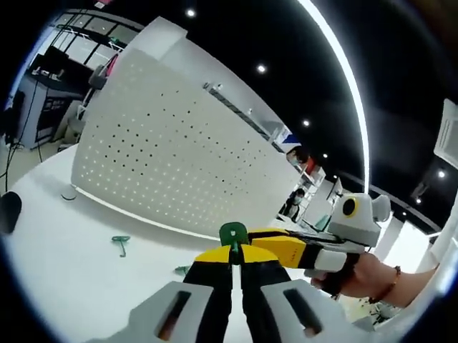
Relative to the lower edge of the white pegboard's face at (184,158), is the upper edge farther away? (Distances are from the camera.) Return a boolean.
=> False
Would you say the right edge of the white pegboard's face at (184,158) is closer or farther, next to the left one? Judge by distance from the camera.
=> Farther
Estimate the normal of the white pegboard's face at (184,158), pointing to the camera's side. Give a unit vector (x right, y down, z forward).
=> [0.43, 0.34, -0.84]
